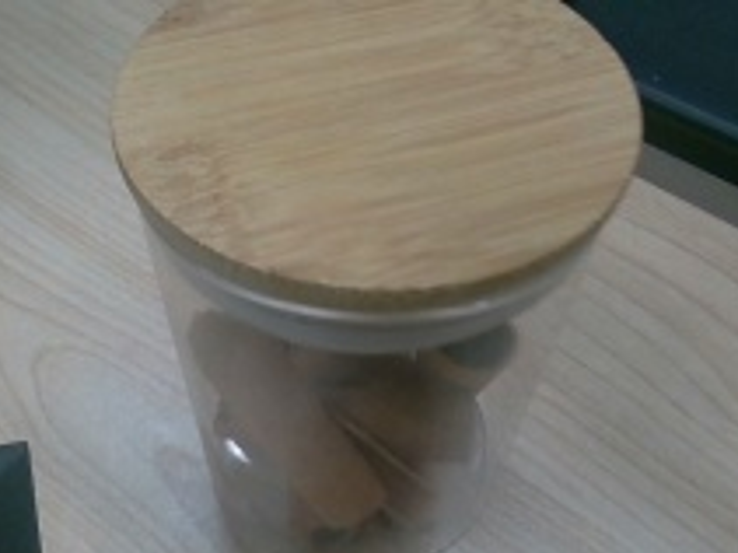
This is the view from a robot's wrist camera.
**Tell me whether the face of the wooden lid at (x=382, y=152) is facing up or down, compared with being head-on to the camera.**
up

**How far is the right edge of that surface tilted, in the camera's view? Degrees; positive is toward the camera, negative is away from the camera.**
-4

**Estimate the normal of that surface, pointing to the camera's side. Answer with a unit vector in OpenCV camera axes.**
(0.04, -0.67, -0.74)

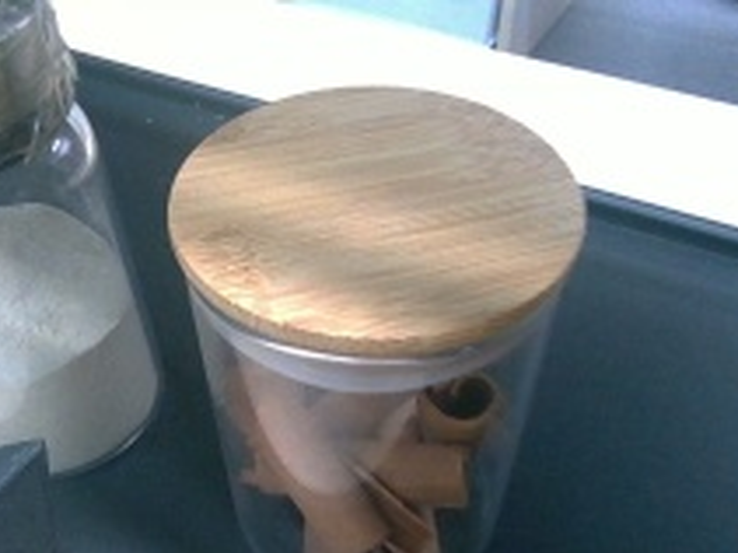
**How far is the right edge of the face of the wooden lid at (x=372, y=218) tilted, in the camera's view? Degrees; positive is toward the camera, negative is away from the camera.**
-2

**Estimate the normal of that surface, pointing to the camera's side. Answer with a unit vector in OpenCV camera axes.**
(0.02, -0.75, -0.67)

